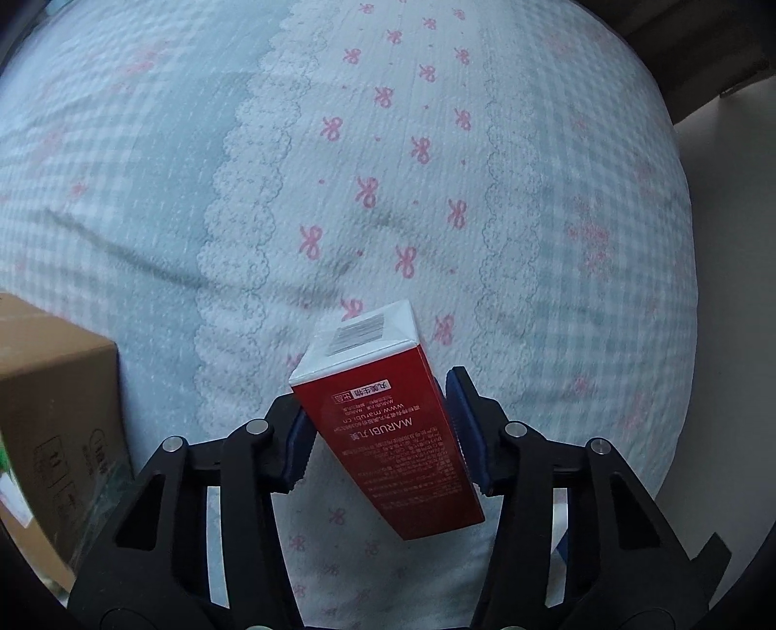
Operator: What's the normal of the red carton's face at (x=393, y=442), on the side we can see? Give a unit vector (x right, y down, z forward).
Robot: (-0.02, 0.26, -0.97)
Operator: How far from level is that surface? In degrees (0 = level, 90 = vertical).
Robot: 18 deg
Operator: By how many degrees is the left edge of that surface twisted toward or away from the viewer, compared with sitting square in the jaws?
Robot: 2 deg away
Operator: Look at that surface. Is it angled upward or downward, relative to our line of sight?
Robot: Down
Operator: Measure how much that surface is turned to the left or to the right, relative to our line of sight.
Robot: 0 deg
